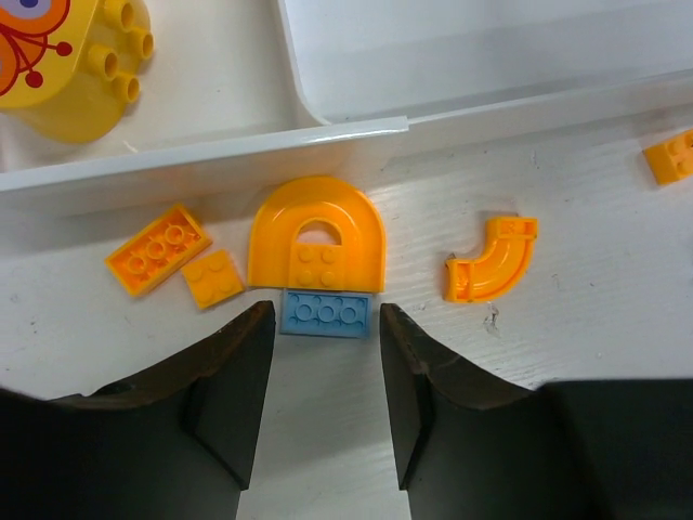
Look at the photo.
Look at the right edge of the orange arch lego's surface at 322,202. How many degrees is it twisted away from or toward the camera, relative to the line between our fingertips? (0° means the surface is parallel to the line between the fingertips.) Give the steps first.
Normal (right, down, forward): (0.09, 0.00, -1.00)
Line between the fingertips: (1.00, -0.01, -0.01)
Result: 6 degrees away from the camera
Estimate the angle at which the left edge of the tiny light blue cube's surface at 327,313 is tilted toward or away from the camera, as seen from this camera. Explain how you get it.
Normal (right, down, forward): (0.06, 0.06, -1.00)
Result: 1 degree toward the camera
